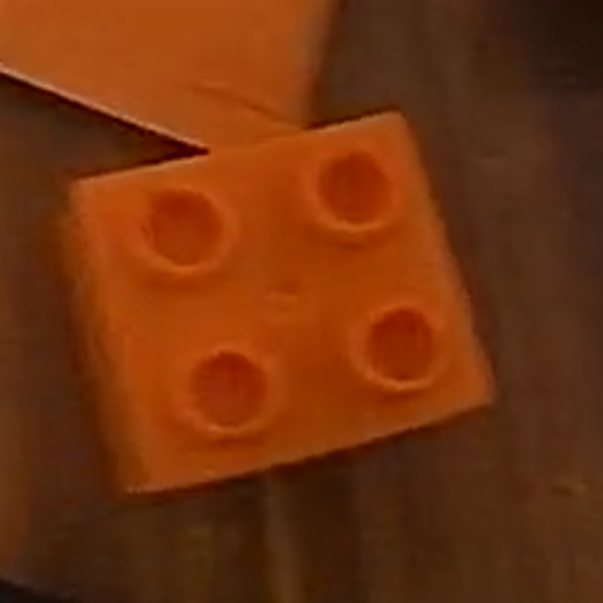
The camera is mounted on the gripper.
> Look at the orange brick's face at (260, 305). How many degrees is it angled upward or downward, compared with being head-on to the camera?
10 deg up.
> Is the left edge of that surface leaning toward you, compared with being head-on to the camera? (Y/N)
Y
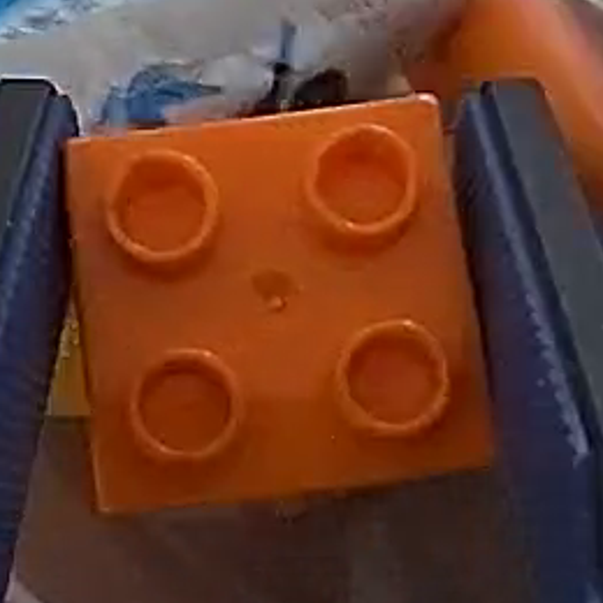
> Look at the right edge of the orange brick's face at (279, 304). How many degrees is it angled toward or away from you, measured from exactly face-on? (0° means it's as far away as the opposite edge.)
3 deg away.
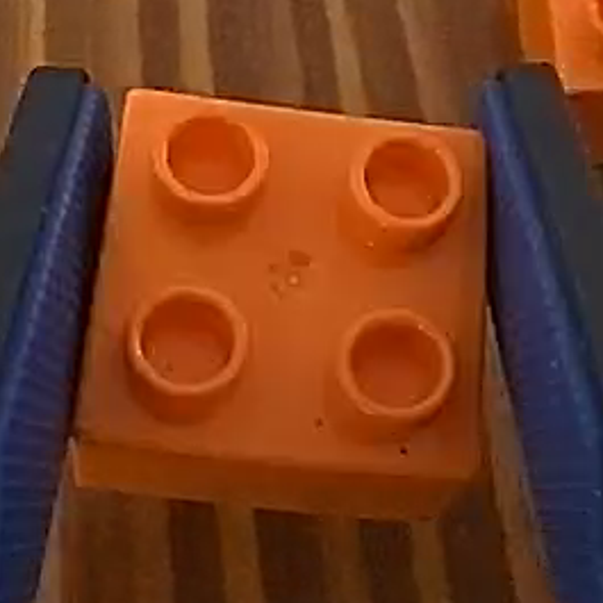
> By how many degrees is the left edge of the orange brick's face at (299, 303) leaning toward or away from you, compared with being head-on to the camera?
5 deg toward.
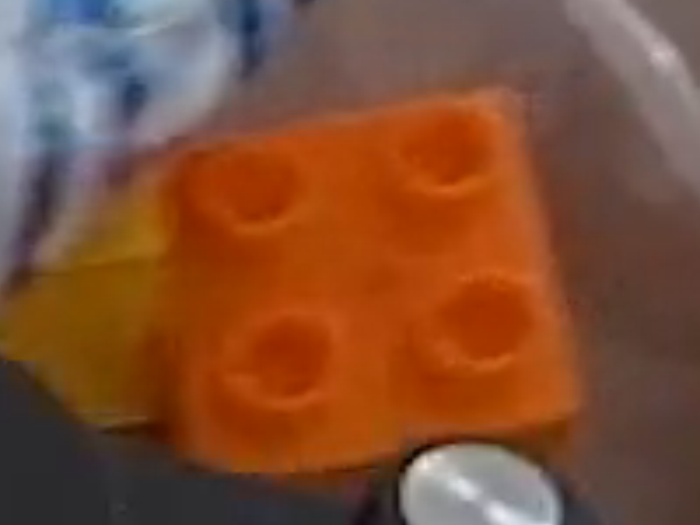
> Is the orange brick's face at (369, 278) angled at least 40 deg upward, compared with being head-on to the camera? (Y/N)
N
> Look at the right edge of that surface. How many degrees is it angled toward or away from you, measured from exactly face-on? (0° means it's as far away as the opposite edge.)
7 deg away.
